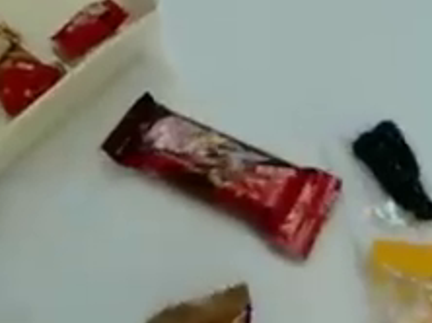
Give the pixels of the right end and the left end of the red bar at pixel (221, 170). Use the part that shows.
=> (326, 223) and (115, 118)
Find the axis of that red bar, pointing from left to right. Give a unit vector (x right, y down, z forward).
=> (0.86, 0.42, -0.27)
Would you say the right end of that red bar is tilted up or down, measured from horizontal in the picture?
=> Down.
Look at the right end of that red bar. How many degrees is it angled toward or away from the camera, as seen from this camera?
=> 16° toward.
